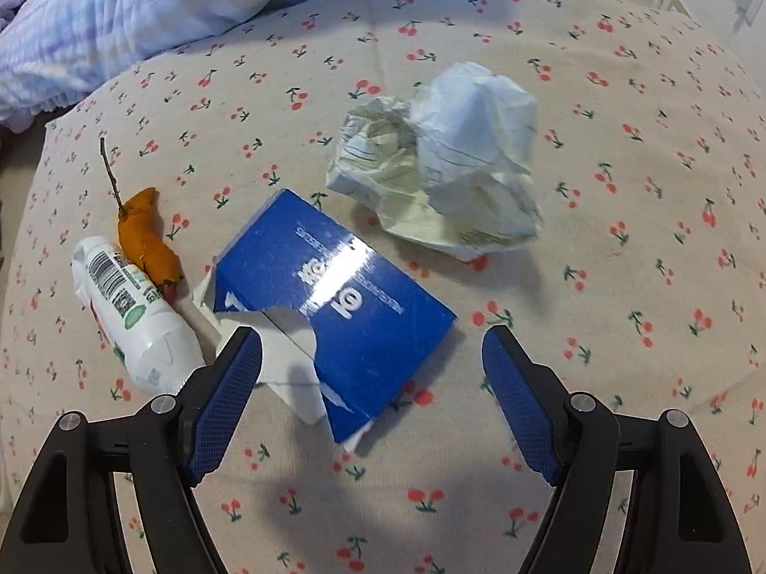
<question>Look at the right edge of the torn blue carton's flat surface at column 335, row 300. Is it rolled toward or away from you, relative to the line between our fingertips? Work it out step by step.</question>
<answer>Normal (right, down, forward): [-0.14, -0.23, -0.96]
Line between the fingertips: [1.00, 0.00, 0.03]
Result: toward</answer>
